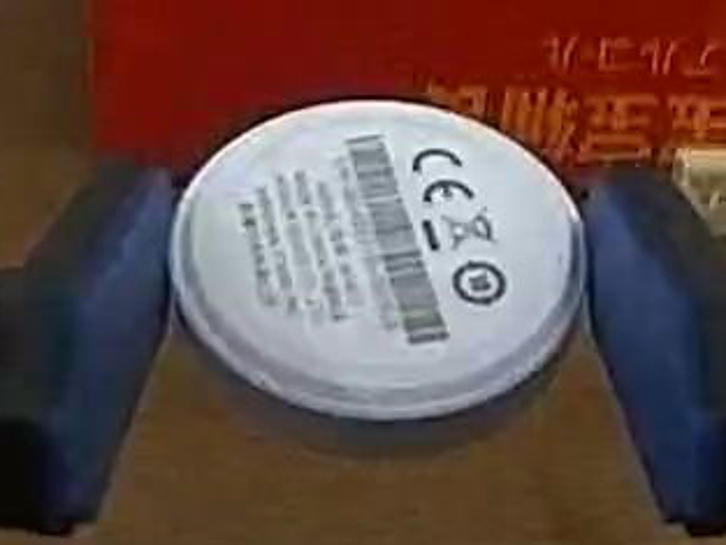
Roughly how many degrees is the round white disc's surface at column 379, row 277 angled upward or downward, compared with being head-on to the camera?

upward by 38 deg

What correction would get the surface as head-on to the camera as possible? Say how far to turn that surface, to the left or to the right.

turn it to the right by 1 deg

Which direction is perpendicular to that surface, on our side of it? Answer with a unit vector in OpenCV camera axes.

[-0.02, -0.61, -0.79]

